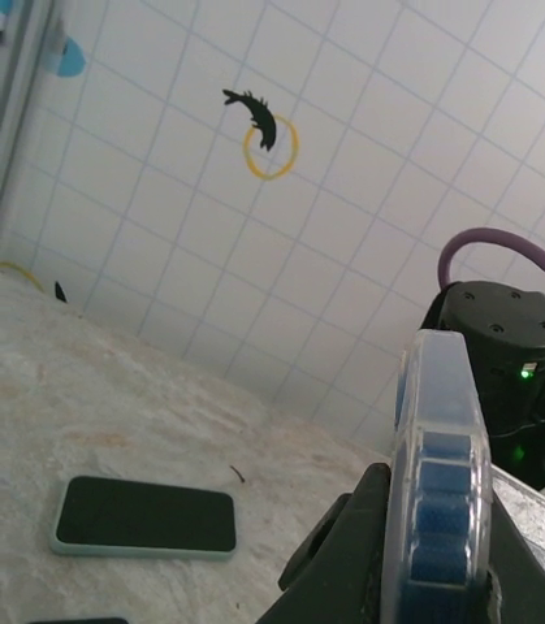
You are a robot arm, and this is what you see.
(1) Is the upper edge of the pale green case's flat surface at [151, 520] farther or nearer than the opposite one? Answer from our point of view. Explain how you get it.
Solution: Normal (right, down, forward): (0.41, -0.80, -0.44)
Result: farther
